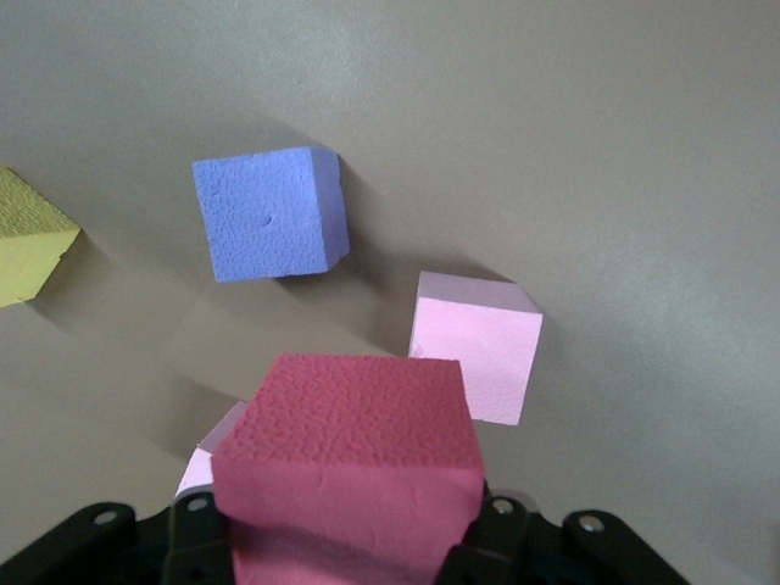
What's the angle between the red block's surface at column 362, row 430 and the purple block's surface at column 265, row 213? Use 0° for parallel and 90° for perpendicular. 86 degrees
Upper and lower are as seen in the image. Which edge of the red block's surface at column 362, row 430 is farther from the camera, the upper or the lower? the upper edge
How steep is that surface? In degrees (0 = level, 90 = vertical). 86 degrees
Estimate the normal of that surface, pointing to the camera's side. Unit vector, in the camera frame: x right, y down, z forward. (0.02, -0.95, -0.30)
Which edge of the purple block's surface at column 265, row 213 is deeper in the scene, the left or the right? the left edge
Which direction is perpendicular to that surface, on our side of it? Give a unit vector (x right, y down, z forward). (-0.08, 0.23, -0.97)
